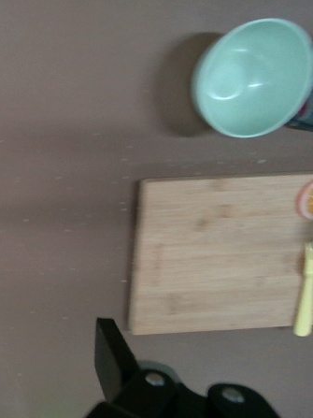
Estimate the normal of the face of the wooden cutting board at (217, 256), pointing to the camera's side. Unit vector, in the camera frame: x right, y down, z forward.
[0.37, 0.36, -0.86]
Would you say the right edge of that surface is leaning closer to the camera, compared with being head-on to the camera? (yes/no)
no
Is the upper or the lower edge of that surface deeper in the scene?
lower
